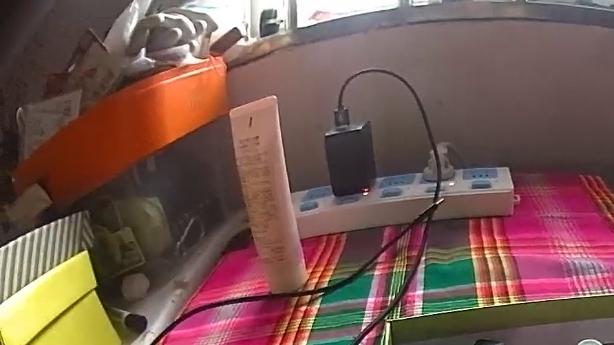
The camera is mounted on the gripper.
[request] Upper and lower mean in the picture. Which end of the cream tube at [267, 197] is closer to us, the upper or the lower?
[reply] Upper
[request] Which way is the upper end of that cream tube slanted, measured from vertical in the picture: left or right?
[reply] Left
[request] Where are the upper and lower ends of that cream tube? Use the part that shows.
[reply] [252, 101] and [290, 292]
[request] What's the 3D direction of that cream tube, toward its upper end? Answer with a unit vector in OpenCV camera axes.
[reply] x=-0.21, y=-0.97, z=-0.15
